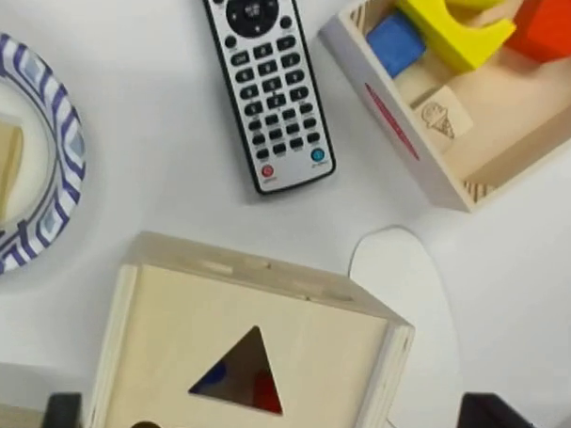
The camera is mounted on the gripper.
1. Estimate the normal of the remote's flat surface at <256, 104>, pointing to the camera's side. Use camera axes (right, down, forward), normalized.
x=0.12, y=0.06, z=-0.99
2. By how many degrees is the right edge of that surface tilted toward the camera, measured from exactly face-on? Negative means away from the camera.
-5
